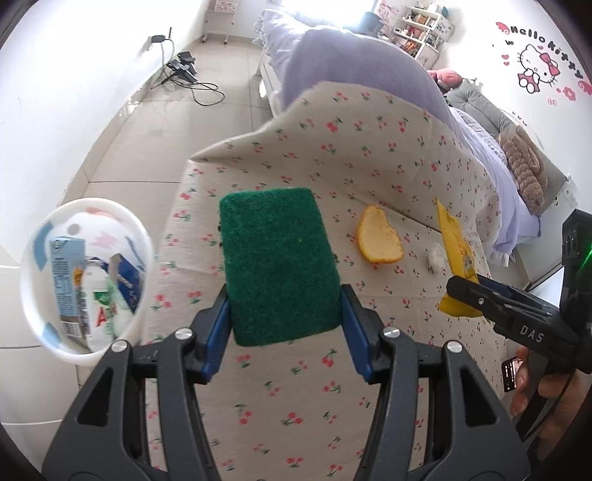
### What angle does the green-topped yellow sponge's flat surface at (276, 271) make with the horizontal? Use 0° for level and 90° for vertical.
13 degrees

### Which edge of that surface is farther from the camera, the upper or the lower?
upper

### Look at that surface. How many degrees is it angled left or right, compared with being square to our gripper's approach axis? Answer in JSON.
{"direction": "right", "degrees": 9}

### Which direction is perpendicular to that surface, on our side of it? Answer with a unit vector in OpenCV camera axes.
x=0.17, y=-0.40, z=-0.90

